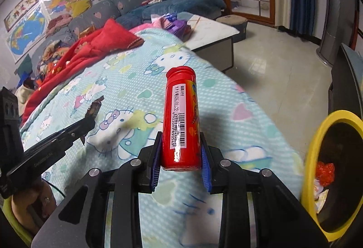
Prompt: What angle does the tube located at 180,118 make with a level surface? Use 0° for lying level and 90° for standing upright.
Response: 7°

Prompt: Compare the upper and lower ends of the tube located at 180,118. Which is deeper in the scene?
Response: Upper

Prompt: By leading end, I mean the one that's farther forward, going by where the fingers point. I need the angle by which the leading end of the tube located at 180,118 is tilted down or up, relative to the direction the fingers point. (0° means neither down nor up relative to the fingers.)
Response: 41° up

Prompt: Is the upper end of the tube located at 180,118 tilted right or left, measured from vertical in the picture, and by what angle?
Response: 0°

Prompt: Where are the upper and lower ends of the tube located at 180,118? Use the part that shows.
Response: 180,65 and 180,171

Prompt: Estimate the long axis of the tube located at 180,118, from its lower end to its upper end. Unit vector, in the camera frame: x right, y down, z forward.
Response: [0.00, -0.91, 0.42]

